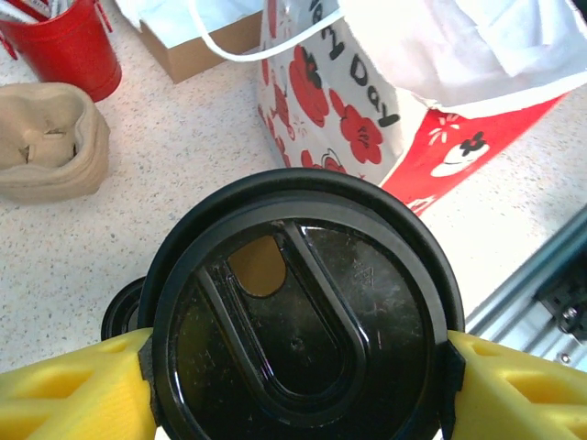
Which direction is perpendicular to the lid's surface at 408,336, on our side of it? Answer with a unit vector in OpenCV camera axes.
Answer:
(0.02, -0.03, -1.00)
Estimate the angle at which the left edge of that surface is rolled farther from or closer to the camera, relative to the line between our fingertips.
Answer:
closer to the camera by 2 degrees
